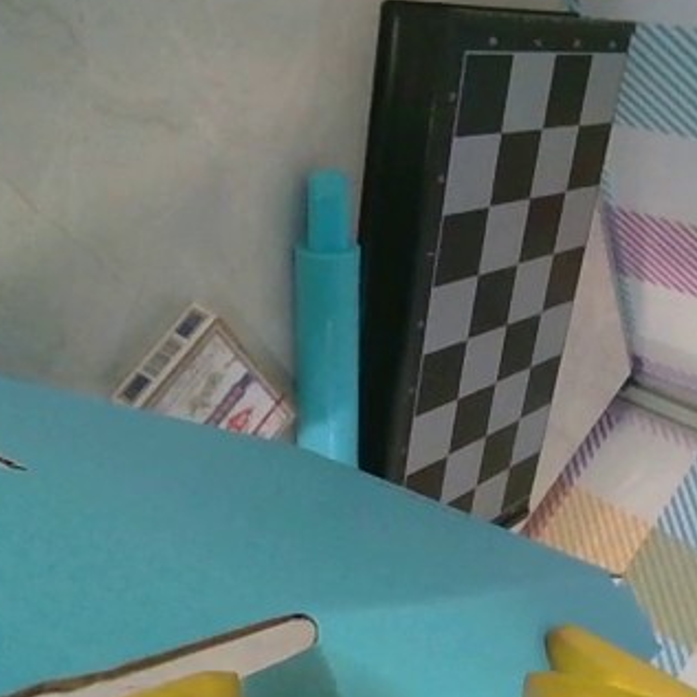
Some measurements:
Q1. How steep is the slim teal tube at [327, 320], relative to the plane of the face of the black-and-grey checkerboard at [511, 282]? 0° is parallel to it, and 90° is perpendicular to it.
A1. 5°.

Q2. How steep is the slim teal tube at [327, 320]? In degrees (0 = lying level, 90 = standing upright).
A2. 5°.

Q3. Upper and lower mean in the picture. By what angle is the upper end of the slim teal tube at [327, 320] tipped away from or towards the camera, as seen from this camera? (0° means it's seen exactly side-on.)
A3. 21° towards.

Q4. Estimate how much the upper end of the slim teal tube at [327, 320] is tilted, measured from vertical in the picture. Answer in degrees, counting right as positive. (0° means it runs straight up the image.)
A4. -1

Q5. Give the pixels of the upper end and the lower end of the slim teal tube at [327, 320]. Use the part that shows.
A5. [326, 172] and [328, 465]

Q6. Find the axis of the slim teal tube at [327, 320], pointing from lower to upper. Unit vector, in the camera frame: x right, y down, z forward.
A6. (0.00, -0.92, -0.39)

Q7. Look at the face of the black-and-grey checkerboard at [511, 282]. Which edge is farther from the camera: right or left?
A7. Right.

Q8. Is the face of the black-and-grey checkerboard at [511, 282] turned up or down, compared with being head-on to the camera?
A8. Down.

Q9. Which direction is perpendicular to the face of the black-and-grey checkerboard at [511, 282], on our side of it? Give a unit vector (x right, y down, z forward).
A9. (0.71, 0.35, -0.62)

